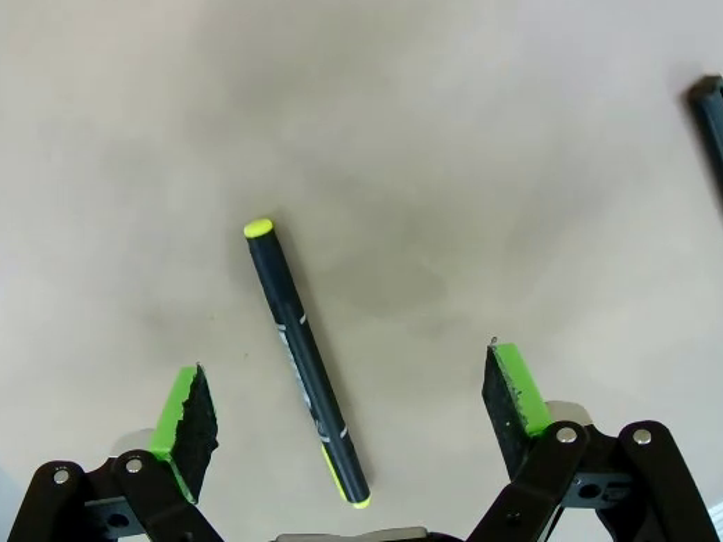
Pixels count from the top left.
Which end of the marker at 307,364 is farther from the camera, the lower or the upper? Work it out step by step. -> Ends: upper 257,220; lower 362,508
Axis, lower to upper (right, down, forward): [-0.25, -0.88, -0.41]
Result: Lower
